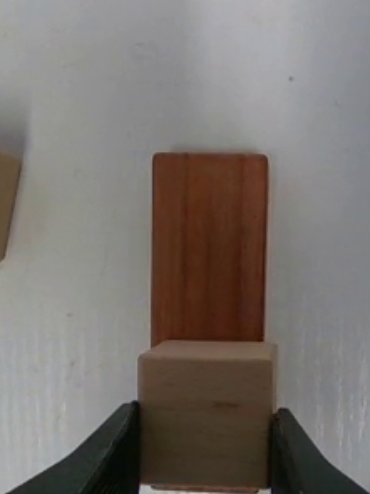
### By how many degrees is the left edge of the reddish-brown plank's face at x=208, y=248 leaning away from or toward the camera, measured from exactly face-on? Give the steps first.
Normal (right, down, forward): x=-0.16, y=-0.02, z=-0.99
Result: 7 degrees away

